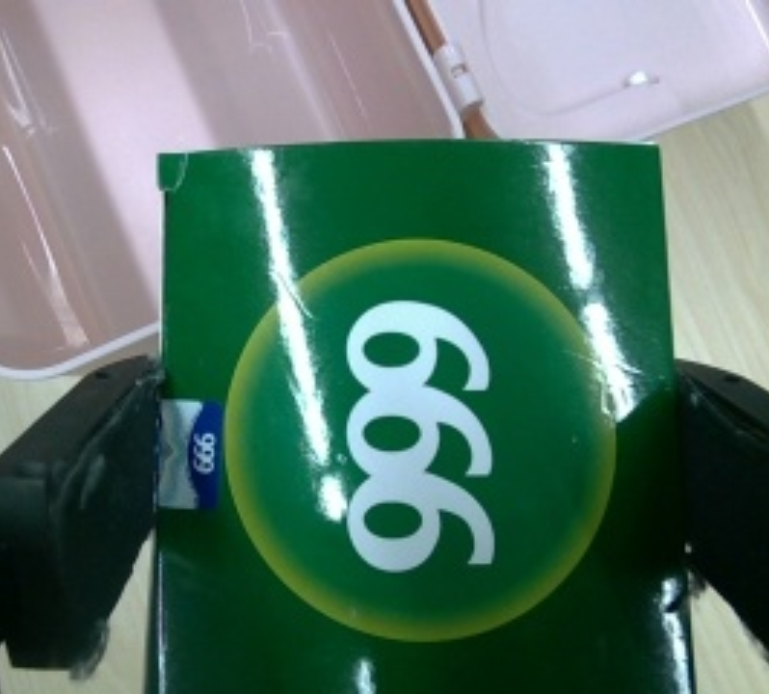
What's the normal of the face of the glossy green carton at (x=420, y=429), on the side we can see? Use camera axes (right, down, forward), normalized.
(0.02, -0.07, -1.00)
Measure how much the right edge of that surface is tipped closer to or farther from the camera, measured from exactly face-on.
5 degrees farther
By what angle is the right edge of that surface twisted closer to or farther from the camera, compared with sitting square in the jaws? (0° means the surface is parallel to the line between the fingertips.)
2 degrees closer
